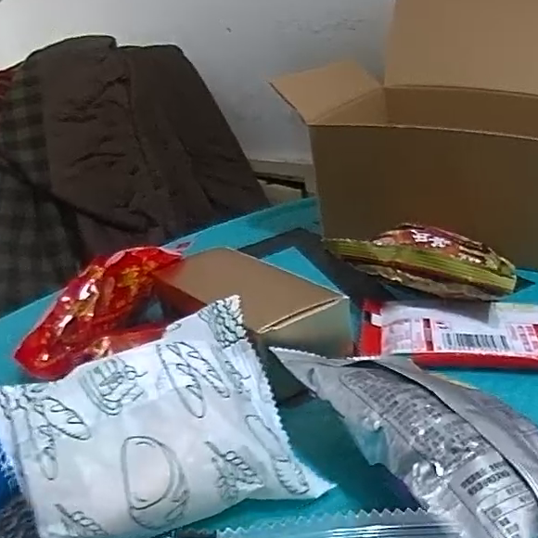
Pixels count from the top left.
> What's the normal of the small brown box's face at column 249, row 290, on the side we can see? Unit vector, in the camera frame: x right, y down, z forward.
[-0.16, -0.91, -0.38]
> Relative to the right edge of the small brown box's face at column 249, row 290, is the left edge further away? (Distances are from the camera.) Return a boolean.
true
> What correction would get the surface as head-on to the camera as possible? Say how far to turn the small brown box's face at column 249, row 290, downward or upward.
turn it down by 65 deg
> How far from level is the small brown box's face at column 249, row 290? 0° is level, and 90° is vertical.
2 deg
